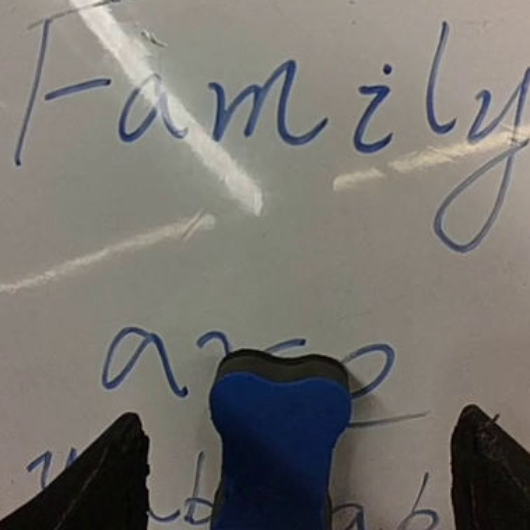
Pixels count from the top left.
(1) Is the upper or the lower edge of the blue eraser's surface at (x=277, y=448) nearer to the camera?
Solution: upper
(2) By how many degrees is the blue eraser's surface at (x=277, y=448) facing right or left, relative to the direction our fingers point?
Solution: 0°
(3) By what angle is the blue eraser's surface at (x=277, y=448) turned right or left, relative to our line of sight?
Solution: left by 3°
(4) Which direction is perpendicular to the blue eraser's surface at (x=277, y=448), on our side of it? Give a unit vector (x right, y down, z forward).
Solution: (-0.07, 0.15, -0.99)
